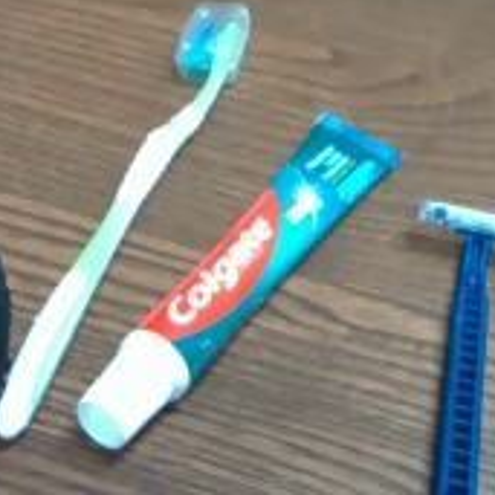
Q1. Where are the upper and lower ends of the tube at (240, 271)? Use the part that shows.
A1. (370, 126) and (90, 437)

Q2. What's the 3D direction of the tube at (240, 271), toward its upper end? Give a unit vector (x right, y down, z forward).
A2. (0.52, -0.56, 0.64)

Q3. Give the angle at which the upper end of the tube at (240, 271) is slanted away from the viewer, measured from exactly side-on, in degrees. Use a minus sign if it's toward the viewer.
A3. 41

